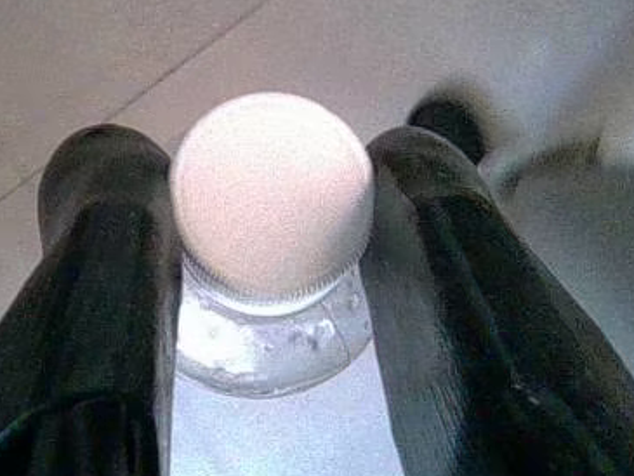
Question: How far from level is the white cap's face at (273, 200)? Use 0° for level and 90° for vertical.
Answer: 23°

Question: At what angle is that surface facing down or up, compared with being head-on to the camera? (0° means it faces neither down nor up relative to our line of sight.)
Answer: 9° up

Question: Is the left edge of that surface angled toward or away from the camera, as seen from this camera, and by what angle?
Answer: 3° toward the camera

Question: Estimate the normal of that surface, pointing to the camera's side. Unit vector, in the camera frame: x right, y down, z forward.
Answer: (0.12, -0.10, -0.99)

